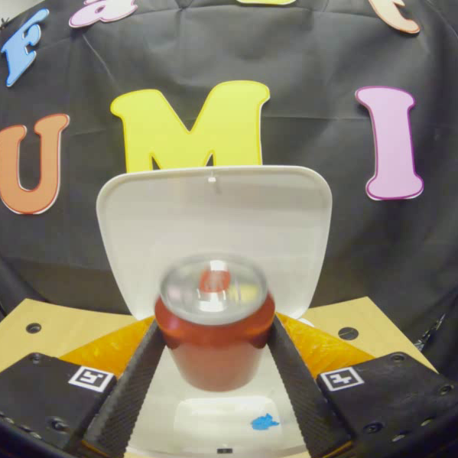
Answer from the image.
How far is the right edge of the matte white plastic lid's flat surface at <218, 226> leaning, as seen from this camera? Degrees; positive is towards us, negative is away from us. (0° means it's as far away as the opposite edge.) -4
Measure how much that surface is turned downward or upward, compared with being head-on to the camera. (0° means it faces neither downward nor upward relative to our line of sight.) Downward by 25°.
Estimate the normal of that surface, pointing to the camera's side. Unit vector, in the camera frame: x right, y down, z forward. (0.11, 0.42, -0.90)
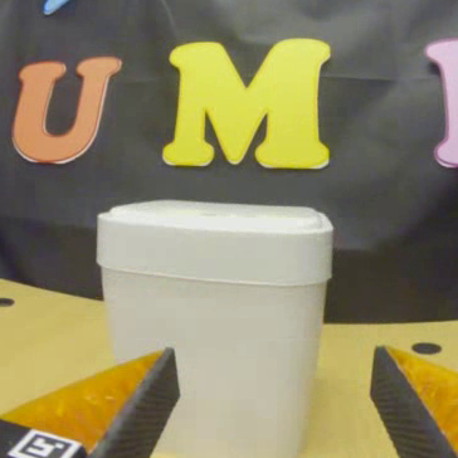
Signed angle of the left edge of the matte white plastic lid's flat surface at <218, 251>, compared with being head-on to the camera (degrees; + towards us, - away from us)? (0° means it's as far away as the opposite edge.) -11
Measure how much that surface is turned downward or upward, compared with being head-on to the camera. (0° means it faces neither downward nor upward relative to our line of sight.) Downward by 13°.
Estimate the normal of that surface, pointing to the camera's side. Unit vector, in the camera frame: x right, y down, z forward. (-0.16, 0.16, -0.97)
